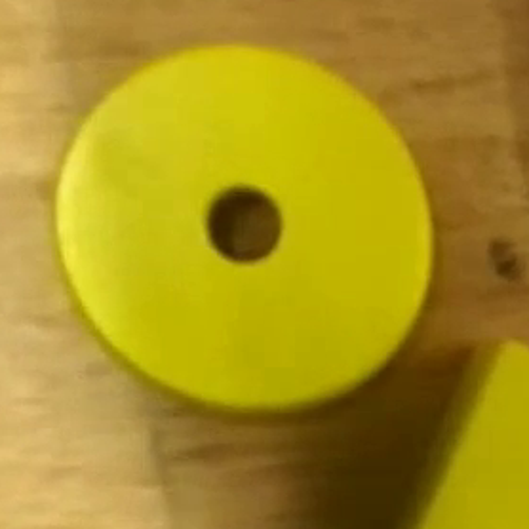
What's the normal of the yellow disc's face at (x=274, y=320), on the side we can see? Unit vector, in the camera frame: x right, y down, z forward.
[0.01, -0.05, -1.00]
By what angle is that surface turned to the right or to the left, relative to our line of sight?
Right by 1°.
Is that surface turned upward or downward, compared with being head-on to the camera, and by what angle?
Up by 1°.
